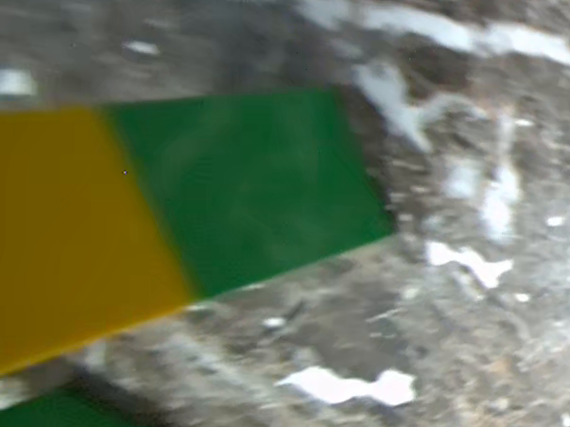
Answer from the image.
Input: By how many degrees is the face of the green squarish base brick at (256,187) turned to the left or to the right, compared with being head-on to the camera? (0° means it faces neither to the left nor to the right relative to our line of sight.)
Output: 36° to the right
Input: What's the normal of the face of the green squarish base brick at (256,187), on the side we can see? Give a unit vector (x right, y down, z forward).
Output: x=0.58, y=-0.24, z=-0.78
